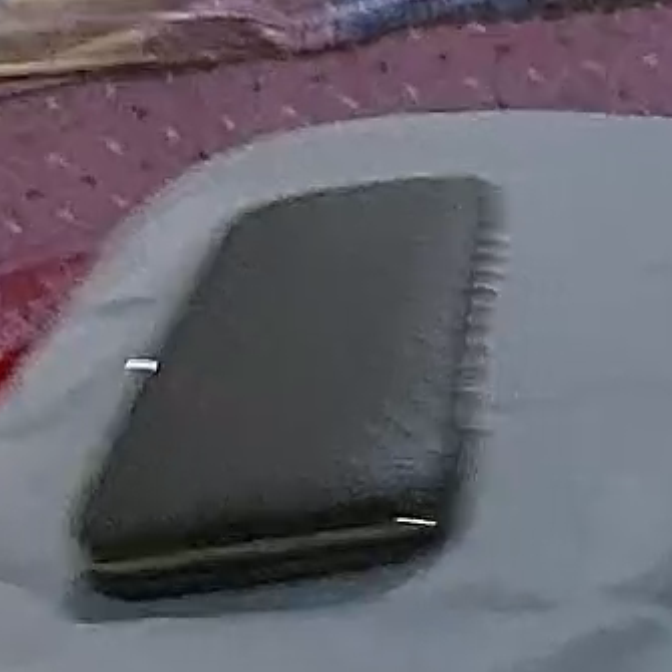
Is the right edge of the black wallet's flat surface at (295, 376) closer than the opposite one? Yep.
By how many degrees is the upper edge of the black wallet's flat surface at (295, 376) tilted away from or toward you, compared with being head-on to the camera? 60 deg away.
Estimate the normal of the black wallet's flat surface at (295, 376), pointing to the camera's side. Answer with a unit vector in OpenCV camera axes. [-0.18, -0.86, -0.47]
